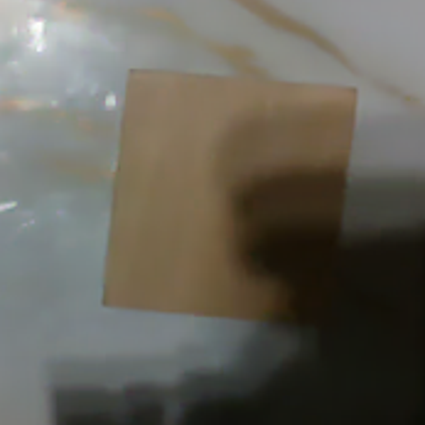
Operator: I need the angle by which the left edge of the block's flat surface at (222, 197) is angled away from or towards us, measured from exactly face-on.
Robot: Towards by 4°.
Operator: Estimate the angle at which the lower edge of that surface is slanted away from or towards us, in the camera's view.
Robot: Away by 5°.
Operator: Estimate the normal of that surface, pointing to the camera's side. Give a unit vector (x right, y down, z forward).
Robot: (0.07, 0.10, -0.99)
